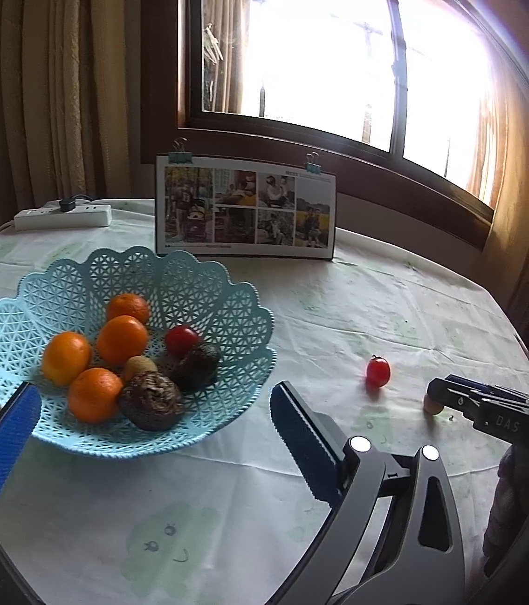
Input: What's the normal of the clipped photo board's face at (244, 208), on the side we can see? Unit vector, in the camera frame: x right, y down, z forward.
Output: [0.39, 0.31, -0.87]
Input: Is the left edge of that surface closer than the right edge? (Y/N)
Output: Y
